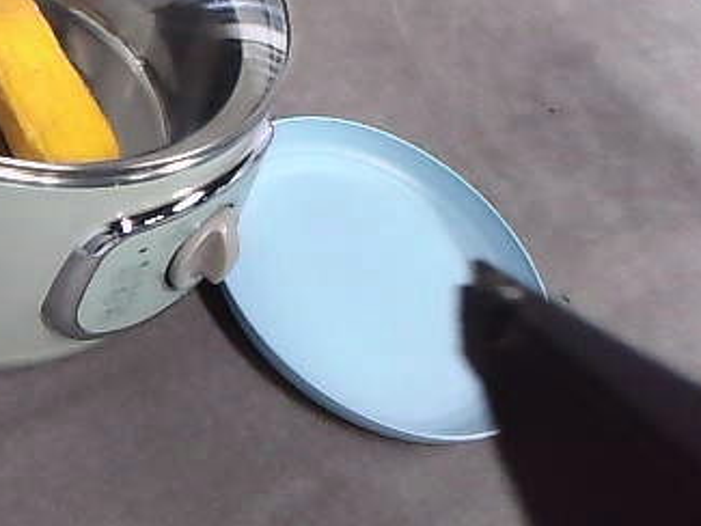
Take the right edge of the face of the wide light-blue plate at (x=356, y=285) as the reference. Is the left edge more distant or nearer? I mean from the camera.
Nearer.

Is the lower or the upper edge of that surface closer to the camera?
The lower edge.

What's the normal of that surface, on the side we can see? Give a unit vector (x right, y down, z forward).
(0.44, -0.59, -0.68)

